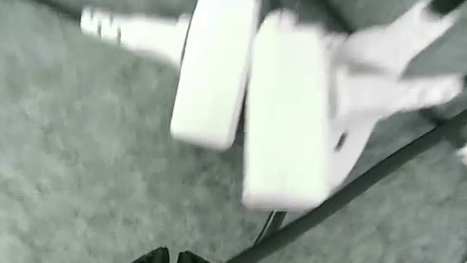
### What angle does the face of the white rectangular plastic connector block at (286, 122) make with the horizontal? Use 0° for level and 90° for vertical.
20 deg

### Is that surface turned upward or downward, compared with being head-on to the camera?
upward

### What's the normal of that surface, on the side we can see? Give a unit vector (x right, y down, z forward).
(-0.02, -0.33, -0.94)

